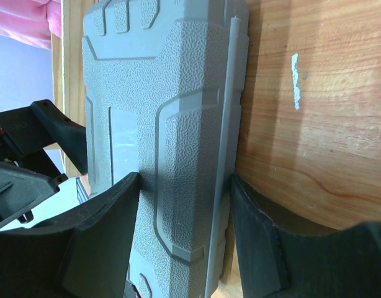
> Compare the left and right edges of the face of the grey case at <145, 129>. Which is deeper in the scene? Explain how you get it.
Normal (right, down, forward): (-0.68, 0.16, -0.71)
Result: Left.
